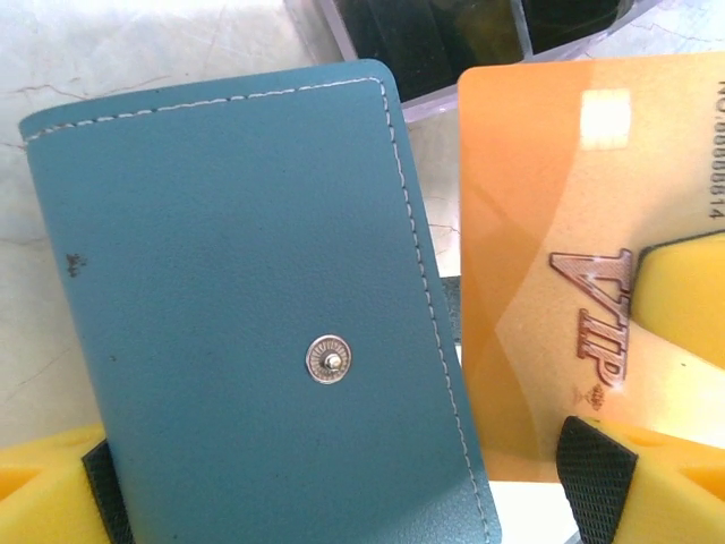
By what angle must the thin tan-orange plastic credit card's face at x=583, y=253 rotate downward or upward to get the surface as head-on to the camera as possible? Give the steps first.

Normal (right, down, forward): [-0.04, 0.14, -0.99]
Result: turn it 7° upward

